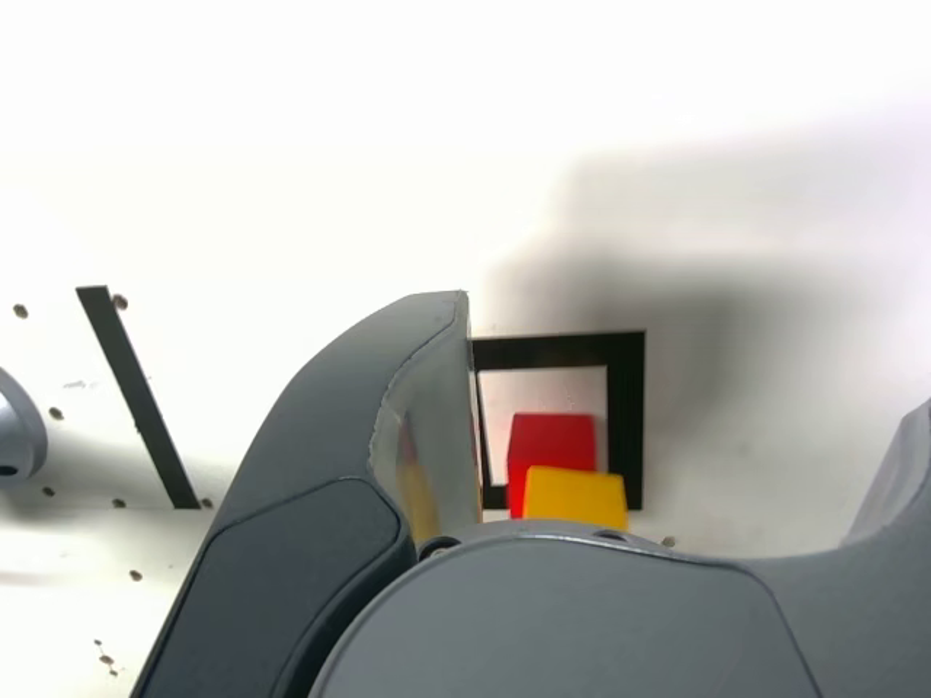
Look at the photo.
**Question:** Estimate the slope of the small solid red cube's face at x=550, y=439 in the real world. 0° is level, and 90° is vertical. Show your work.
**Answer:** Normal (right, down, forward): (-0.06, -0.88, -0.47)
Up: (-0.15, 0.44, -0.89)
Result: 88 deg

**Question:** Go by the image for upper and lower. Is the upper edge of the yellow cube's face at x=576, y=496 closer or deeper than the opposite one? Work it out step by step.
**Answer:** Normal (right, down, forward): (-0.04, -0.83, -0.56)
Result: Deeper

